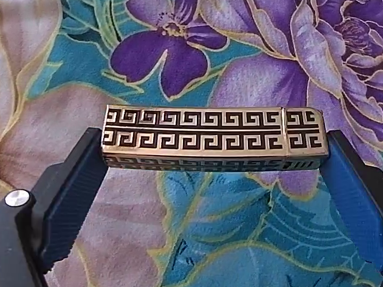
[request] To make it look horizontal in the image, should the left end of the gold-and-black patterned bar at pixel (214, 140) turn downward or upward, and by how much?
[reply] 0 deg
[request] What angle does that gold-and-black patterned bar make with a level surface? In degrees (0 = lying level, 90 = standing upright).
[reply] 6 deg
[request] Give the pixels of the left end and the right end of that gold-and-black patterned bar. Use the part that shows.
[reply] (102, 137) and (327, 136)
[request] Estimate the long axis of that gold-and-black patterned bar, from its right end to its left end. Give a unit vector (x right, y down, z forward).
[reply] [-1.00, 0.00, 0.05]
